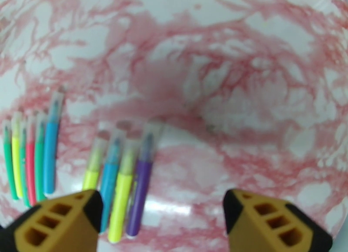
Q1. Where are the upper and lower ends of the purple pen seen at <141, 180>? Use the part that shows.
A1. <153, 121> and <131, 237>

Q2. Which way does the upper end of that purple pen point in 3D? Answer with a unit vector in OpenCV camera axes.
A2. [0.18, -0.98, 0.09]

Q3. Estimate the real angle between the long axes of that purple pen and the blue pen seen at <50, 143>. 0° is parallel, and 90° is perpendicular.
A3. 6°

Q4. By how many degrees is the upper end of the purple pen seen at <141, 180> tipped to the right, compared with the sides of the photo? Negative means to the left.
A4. 11

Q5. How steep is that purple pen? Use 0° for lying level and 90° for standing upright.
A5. 8°

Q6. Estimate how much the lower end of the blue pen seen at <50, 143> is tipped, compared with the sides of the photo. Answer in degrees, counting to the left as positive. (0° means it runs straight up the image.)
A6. 5

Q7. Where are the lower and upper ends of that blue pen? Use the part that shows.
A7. <49, 194> and <58, 91>

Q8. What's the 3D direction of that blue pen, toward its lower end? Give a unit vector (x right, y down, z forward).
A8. [-0.18, 0.98, 0.02]

